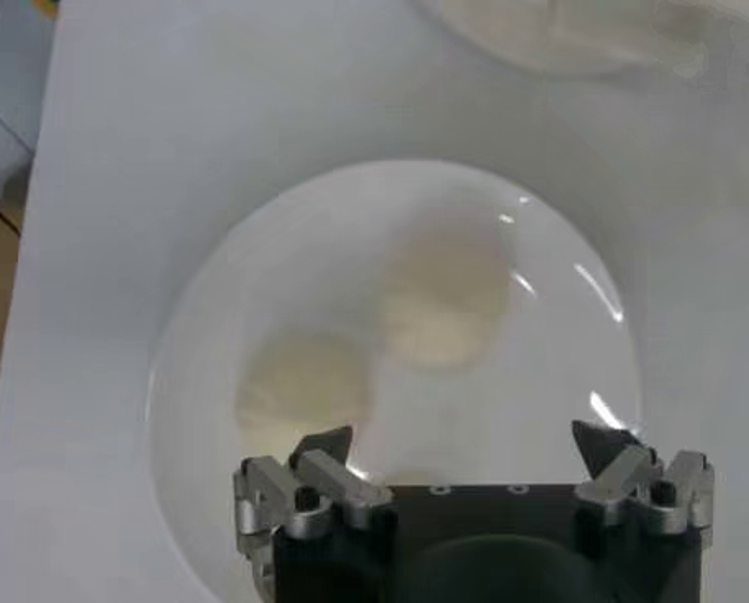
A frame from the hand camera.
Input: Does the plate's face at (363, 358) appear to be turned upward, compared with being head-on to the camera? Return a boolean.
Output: false
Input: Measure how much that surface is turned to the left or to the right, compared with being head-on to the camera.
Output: right by 8°
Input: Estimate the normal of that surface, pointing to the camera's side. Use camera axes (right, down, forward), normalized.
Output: x=0.16, y=0.08, z=-0.98
